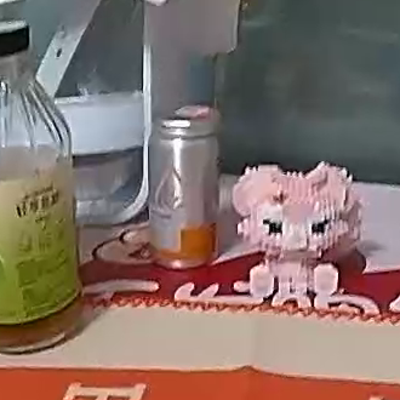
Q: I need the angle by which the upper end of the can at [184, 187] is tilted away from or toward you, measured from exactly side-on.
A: 16 deg toward
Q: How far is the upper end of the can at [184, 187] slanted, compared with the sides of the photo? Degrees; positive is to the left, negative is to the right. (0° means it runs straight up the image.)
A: -1
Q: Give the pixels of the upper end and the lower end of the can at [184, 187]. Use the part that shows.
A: [186, 106] and [183, 268]
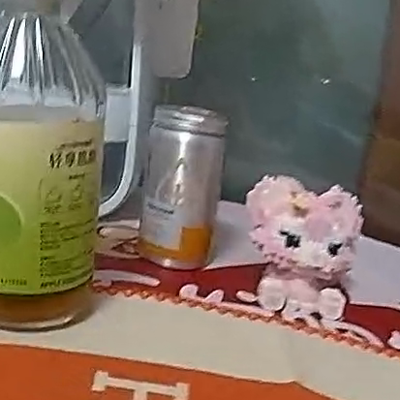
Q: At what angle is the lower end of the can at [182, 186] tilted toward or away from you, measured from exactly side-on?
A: 9 deg away
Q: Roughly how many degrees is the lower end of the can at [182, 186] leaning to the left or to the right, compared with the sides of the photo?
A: 8 deg left
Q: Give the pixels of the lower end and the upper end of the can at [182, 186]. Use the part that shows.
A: [171, 267] and [192, 106]
